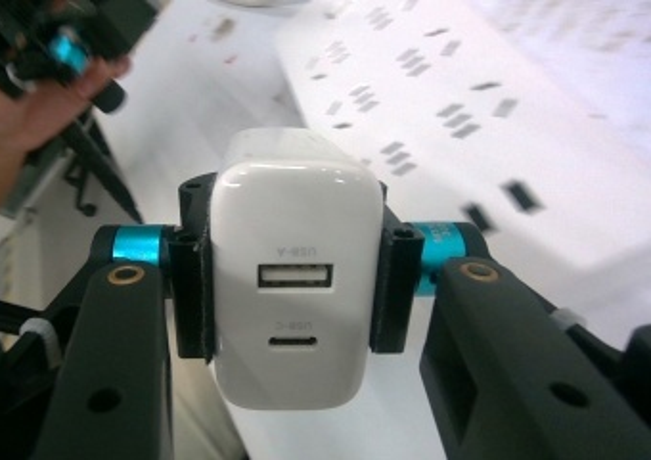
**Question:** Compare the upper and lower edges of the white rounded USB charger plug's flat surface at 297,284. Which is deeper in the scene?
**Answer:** The lower edge.

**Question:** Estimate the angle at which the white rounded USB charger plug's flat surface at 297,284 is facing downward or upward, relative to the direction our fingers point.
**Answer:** 1° downward.

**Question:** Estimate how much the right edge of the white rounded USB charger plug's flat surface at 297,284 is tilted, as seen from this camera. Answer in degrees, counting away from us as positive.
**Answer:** 5

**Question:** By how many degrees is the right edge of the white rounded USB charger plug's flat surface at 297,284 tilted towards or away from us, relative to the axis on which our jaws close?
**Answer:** 2° towards us.

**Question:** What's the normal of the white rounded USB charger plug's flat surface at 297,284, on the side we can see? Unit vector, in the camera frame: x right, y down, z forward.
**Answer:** [0.15, 0.32, -0.94]

